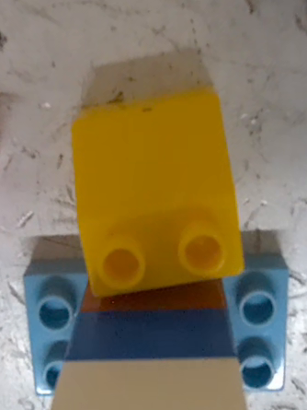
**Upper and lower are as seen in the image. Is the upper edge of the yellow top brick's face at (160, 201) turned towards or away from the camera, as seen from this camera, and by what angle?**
Away from the camera by 3°.

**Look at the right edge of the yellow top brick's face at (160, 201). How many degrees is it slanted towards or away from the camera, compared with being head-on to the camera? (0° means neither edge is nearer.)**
Towards the camera by 1°.

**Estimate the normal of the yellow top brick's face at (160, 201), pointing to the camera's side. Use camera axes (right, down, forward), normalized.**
(-0.03, -0.05, -1.00)

